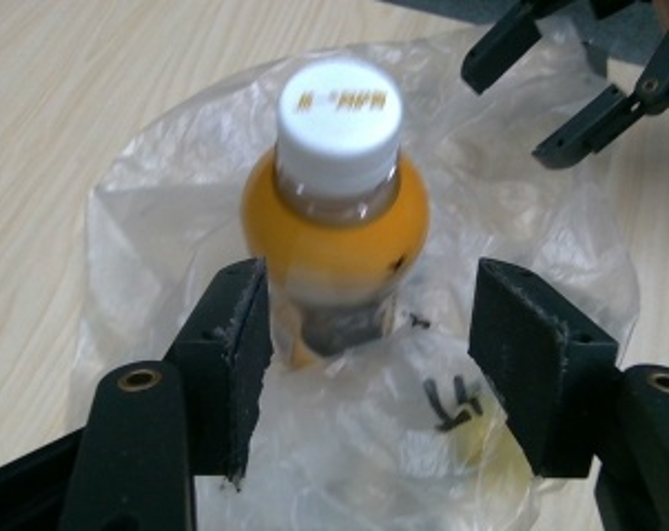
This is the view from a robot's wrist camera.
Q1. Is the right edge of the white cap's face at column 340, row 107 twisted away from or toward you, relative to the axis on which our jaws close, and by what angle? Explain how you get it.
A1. Normal (right, down, forward): [0.03, -0.36, -0.93]
Line between the fingertips: [1.00, 0.00, 0.01]
Result: away from me by 1°

